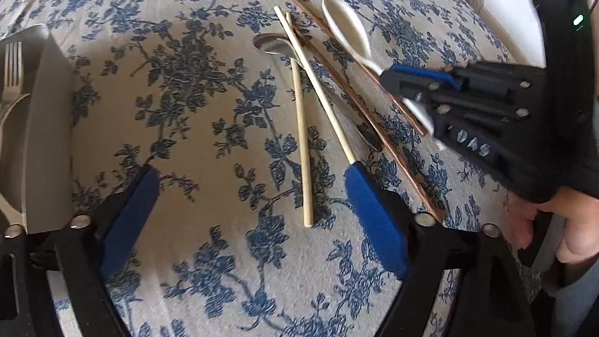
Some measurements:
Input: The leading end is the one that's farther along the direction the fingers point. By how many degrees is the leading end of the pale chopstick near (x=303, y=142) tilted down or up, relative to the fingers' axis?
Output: 40 deg up
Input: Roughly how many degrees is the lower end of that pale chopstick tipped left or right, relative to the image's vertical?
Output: 5 deg right
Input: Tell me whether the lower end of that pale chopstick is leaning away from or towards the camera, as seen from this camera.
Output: towards the camera
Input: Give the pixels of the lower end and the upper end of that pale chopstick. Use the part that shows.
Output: (x=309, y=227) and (x=294, y=56)
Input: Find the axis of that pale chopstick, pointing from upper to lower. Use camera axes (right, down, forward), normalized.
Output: (0.07, 0.95, -0.31)
